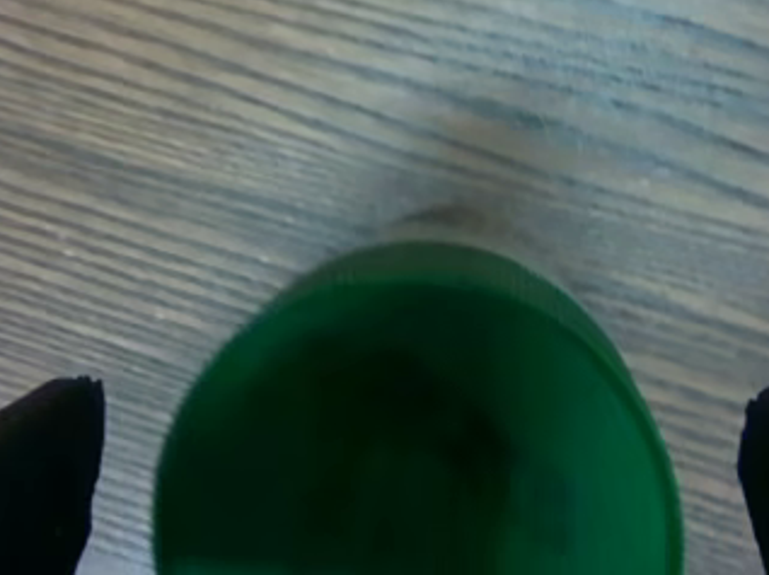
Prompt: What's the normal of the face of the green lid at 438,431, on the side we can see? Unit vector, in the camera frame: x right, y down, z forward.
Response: [-0.12, 0.15, -0.98]

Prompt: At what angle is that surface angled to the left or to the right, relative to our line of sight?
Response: 3° to the left

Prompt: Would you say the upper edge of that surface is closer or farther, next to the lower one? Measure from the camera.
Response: closer

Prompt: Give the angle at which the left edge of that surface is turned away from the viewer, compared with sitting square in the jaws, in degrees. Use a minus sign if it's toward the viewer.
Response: 4

